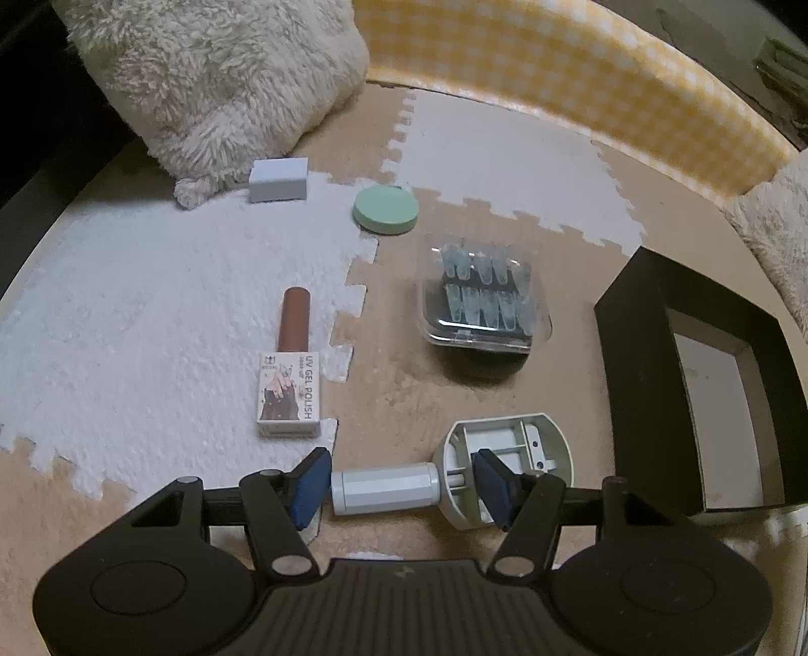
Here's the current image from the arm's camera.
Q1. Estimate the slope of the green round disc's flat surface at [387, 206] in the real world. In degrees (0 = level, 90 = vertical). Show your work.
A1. Normal (right, down, forward): [0.16, -0.55, -0.82]
Up: [0.15, -0.56, -0.82]
Result: 1 deg.

